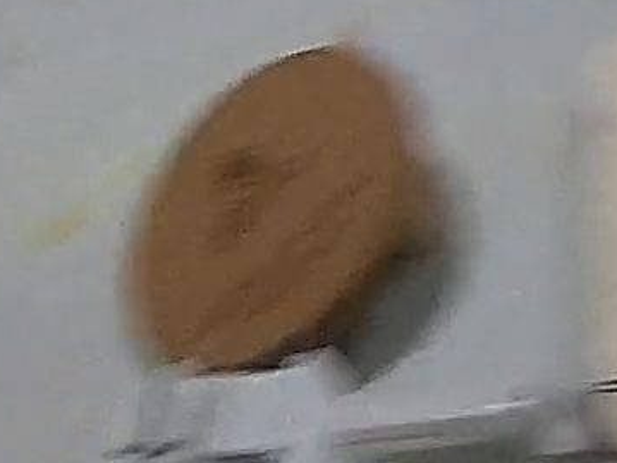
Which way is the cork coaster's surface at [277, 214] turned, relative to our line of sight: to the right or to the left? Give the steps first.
Normal (right, down, forward): (-0.54, -0.53, -0.66)
Result: to the left
